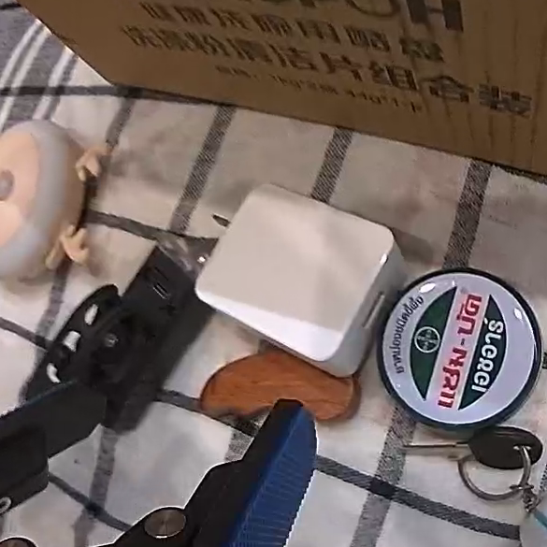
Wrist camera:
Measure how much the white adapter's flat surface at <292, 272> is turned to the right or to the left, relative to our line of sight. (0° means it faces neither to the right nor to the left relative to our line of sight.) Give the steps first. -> Normal (right, down, forward): [-0.38, -0.34, -0.86]
Result: Left by 22 degrees.
